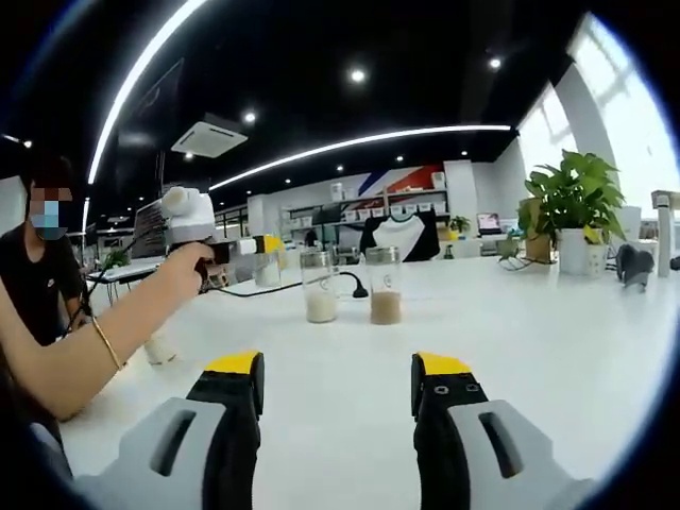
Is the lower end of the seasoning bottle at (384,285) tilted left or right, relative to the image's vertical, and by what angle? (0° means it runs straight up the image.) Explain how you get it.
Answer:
Ends: lower (385,324); upper (383,247)
Result: right by 2 degrees
